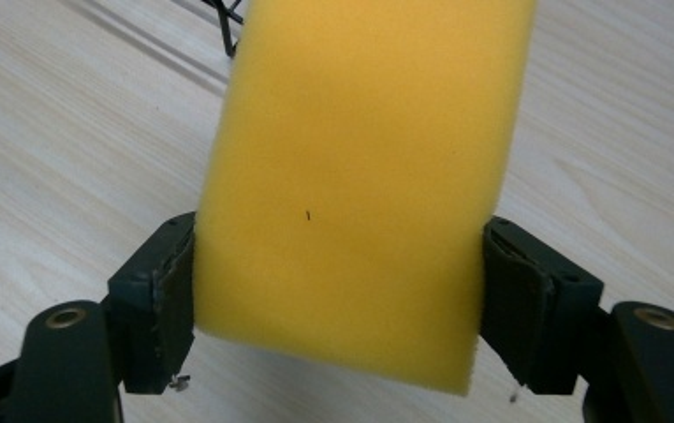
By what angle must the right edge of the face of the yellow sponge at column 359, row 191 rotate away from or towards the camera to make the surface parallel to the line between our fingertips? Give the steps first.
Normal (right, down, forward): [0.07, 0.00, -1.00]
Line between the fingertips: [0.99, 0.01, 0.10]
Result: turn it 2 deg away from the camera
